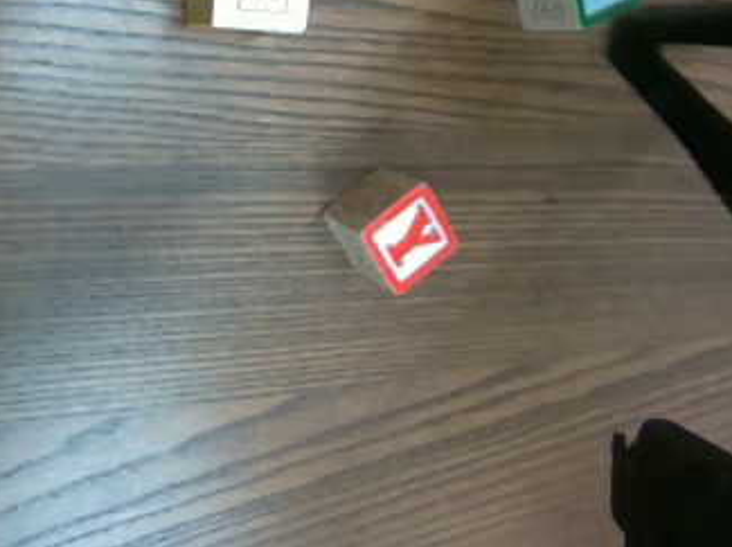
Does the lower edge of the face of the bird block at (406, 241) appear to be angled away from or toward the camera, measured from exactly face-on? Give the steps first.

Normal (right, down, forward): x=0.48, y=0.31, z=-0.82
Result: Away

